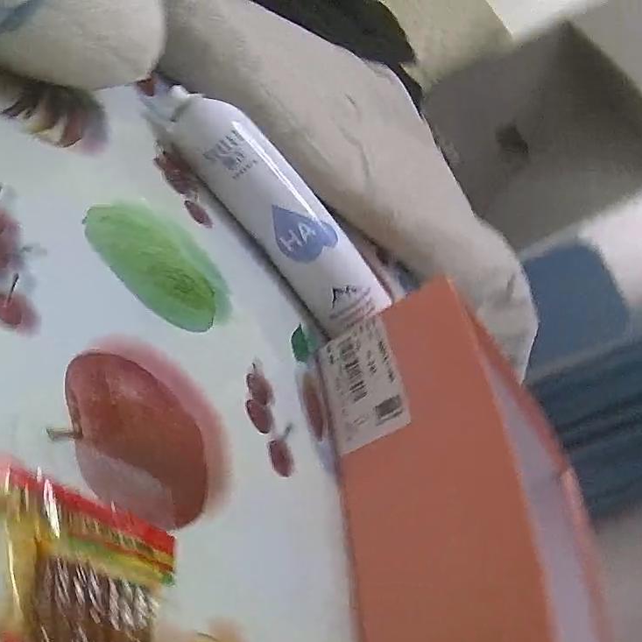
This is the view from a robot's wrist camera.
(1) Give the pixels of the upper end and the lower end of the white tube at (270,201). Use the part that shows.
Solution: (168,88) and (360,325)
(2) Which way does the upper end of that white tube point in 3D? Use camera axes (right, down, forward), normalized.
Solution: x=-0.55, y=-0.80, z=-0.24
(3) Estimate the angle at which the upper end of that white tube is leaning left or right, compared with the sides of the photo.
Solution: left by 39 deg
